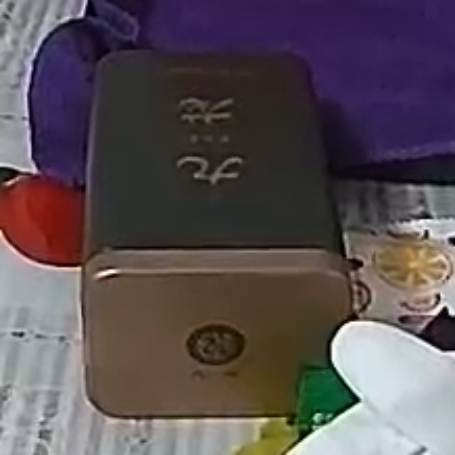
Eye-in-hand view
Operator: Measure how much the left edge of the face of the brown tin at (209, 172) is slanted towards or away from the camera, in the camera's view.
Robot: Towards the camera by 3°
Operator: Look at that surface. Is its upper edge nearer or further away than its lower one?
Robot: Further away
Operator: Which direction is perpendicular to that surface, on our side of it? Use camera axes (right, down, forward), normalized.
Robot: x=0.04, y=-0.76, z=-0.65
